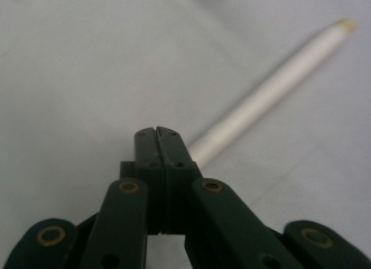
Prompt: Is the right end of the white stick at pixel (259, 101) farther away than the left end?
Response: Yes.

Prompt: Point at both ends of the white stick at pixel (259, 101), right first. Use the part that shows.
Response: (350, 21) and (193, 160)

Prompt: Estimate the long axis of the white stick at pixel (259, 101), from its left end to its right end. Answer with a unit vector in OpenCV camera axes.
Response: x=0.73, y=-0.65, z=0.22

